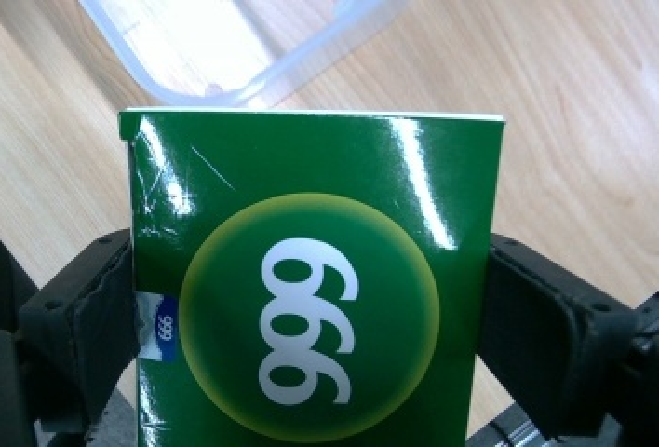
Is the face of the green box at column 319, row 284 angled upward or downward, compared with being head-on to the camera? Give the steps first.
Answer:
Normal (right, down, forward): (0.11, 0.15, -0.98)
Result: Down
